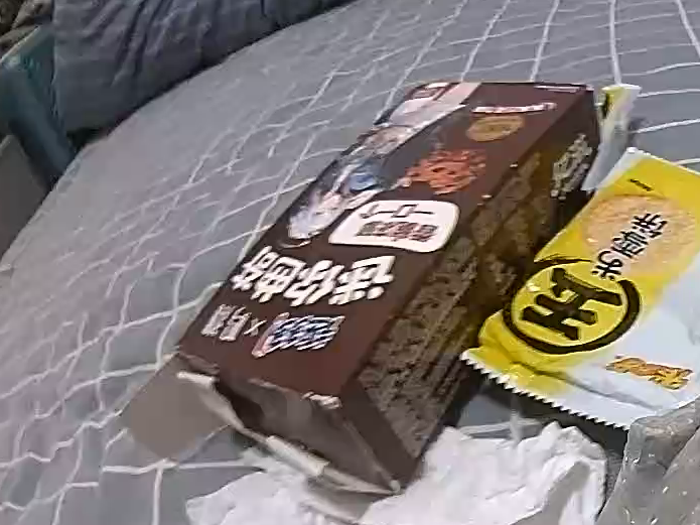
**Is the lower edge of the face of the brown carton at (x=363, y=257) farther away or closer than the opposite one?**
closer

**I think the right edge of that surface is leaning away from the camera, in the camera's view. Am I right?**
no

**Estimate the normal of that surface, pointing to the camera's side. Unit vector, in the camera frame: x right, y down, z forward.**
x=-0.45, y=-0.73, z=-0.52

